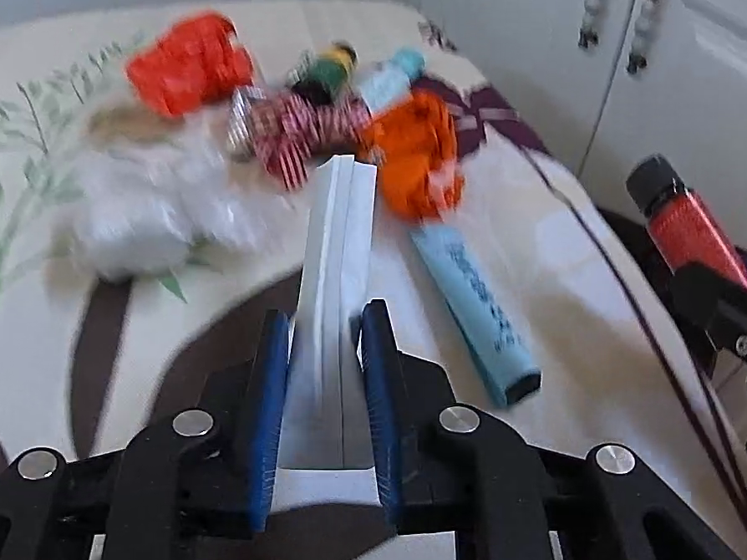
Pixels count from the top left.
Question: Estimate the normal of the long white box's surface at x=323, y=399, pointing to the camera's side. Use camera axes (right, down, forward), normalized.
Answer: [0.05, -0.45, -0.89]

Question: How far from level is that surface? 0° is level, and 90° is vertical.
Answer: 16°

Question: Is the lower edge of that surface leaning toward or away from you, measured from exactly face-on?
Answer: toward

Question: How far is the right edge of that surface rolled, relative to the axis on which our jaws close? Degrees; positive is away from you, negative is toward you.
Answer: -2

